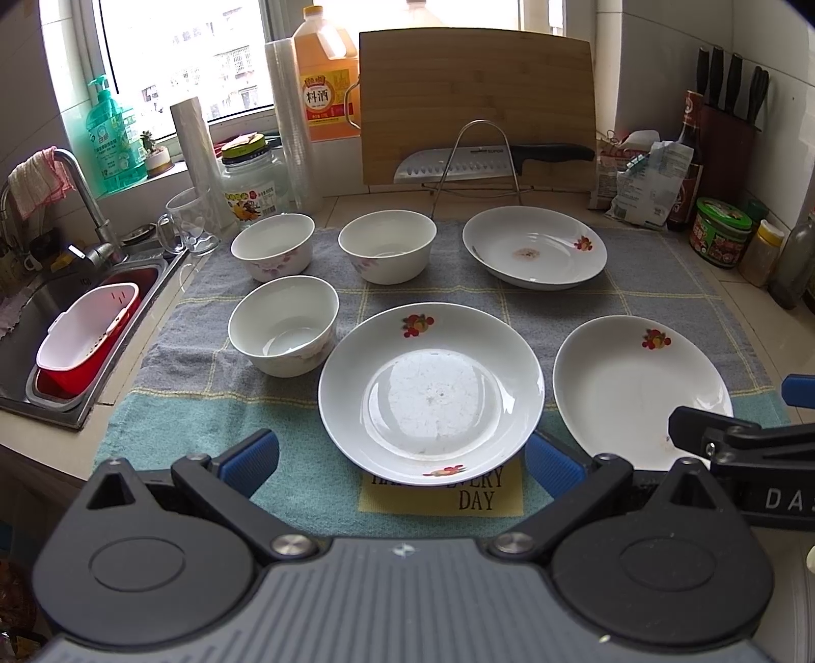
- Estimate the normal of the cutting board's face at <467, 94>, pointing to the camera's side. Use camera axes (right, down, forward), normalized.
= x=-0.07, y=0.37, z=-0.92
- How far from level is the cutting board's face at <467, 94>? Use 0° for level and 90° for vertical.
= 68 degrees
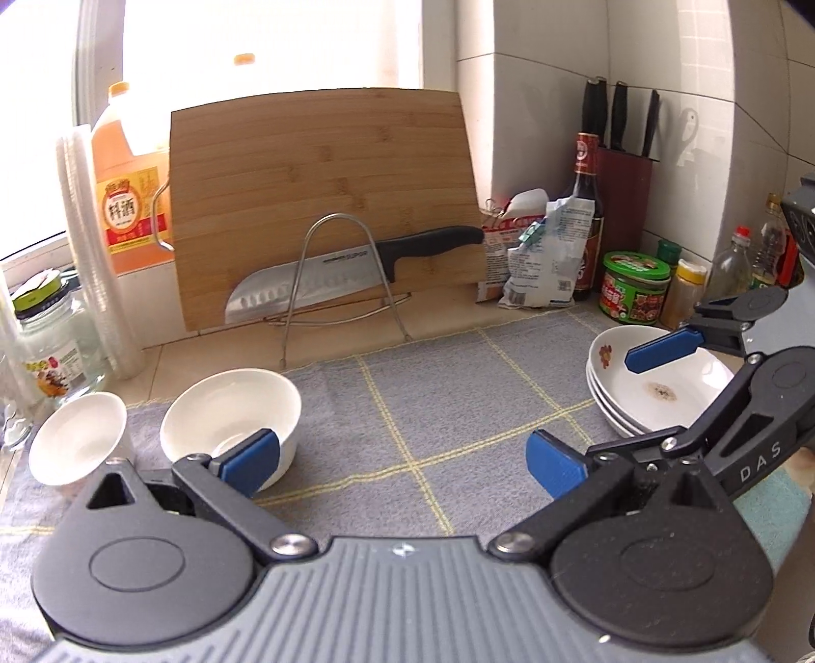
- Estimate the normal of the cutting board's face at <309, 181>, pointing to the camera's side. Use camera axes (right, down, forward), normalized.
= x=0.34, y=0.10, z=-0.94
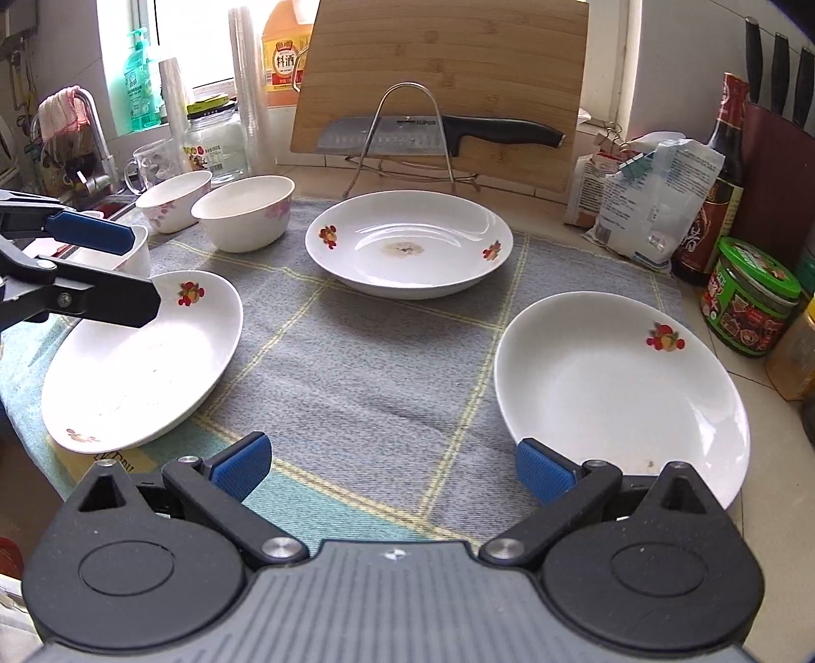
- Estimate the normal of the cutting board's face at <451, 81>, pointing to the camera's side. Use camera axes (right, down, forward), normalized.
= x=-0.35, y=0.28, z=-0.89
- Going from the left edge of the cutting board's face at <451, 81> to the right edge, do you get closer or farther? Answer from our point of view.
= closer
